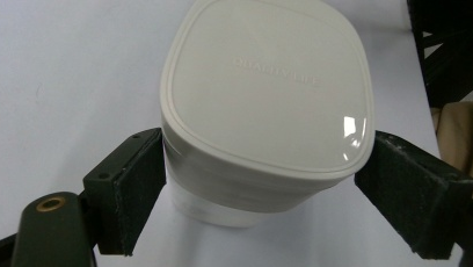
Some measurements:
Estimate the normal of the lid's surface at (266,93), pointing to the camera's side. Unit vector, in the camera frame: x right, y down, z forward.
x=0.14, y=-0.40, z=-0.91
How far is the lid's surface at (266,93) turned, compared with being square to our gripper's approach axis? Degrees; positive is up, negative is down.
40
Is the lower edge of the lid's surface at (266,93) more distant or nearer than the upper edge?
Nearer.
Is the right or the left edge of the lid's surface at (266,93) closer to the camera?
Left.
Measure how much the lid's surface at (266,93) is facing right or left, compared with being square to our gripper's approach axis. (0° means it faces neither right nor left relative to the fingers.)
Right by 10°.
